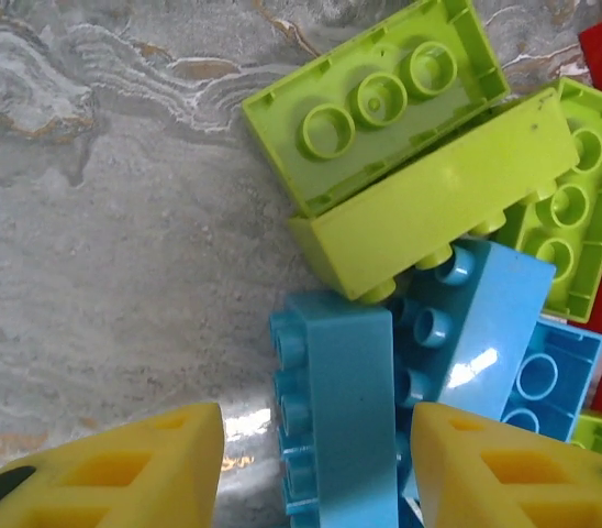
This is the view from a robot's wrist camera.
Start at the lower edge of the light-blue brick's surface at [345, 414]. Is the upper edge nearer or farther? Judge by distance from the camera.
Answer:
nearer
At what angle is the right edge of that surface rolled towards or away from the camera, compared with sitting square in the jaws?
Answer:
12 degrees away from the camera
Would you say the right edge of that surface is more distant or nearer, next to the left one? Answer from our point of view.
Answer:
more distant
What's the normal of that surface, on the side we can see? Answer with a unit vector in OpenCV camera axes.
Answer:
x=0.18, y=0.12, z=-0.98
